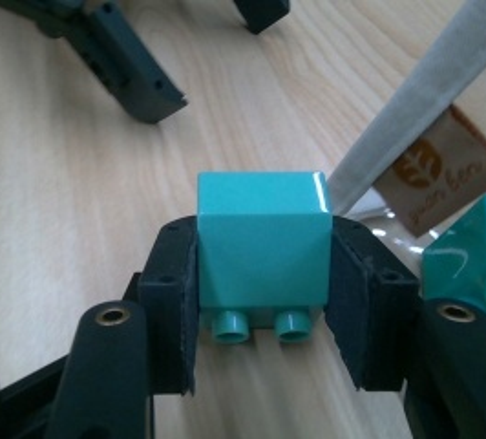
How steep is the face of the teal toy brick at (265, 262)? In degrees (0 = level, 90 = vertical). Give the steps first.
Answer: Normal (right, down, forward): [0.03, 0.10, -0.99]
Up: [0.10, -0.57, -0.82]
Result: 40 degrees
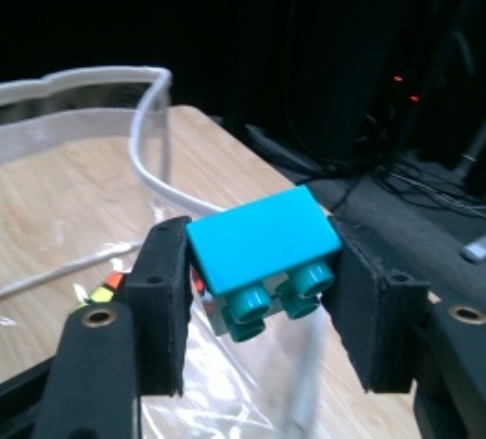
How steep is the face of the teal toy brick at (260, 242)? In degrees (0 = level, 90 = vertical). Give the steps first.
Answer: Normal (right, down, forward): [-0.02, -0.44, -0.90]
Up: [0.17, -0.76, -0.63]
Result: 27 degrees
